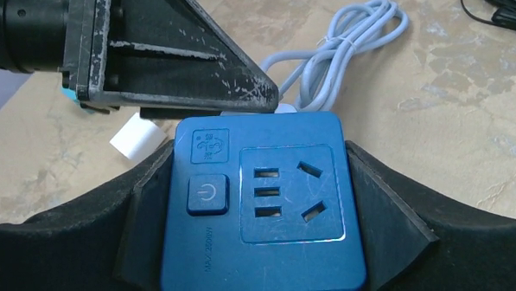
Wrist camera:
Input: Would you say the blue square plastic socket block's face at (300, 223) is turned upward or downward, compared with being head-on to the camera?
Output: Up
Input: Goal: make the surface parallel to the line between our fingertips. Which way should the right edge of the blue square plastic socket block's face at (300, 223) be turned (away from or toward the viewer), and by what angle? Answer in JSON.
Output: {"turn": "away", "degrees": 3}
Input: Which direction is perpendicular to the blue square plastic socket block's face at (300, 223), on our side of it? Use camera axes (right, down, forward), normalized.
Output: (-0.08, -0.40, -0.92)
